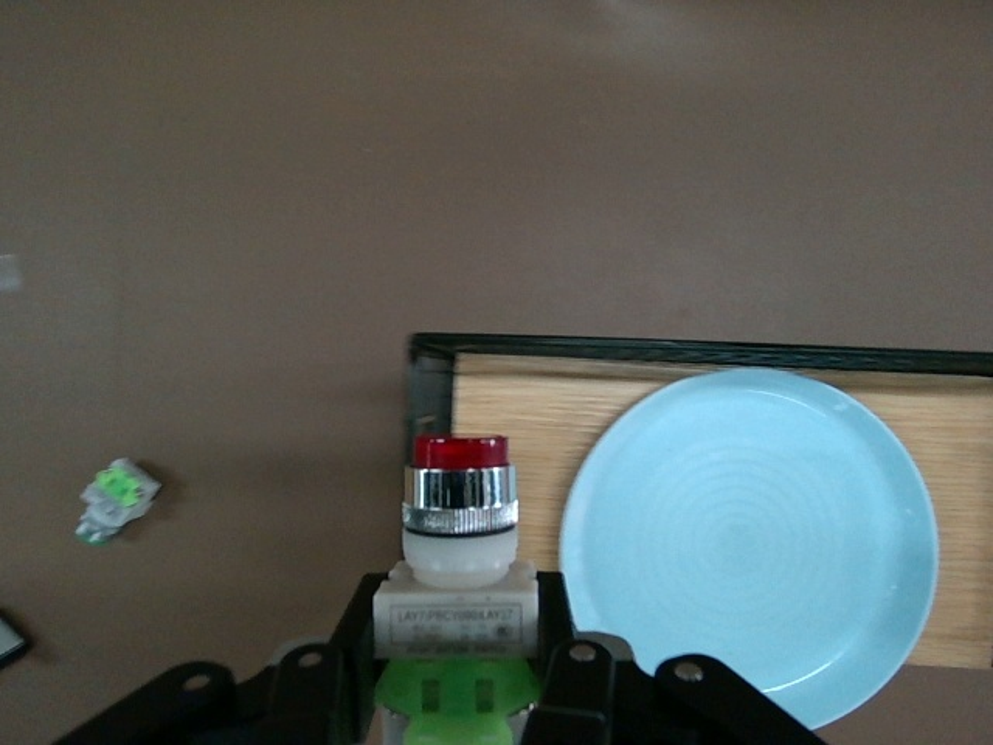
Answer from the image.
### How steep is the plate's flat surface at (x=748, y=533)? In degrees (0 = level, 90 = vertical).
2°

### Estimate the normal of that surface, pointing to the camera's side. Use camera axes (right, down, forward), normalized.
[-0.05, 0.03, -1.00]

